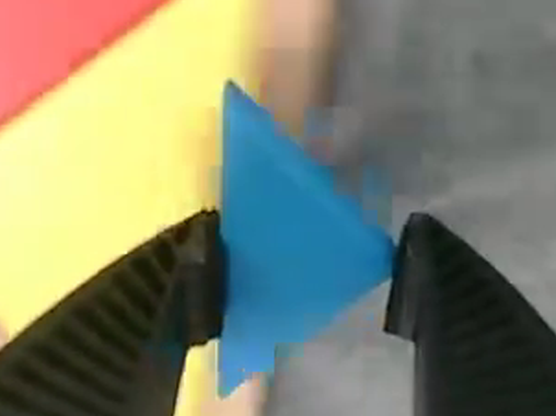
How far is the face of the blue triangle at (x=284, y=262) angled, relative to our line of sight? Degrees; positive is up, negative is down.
-32
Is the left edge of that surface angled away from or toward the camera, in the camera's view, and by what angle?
toward the camera by 2°
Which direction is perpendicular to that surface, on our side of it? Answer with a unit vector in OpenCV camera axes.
[0.03, 0.47, -0.88]
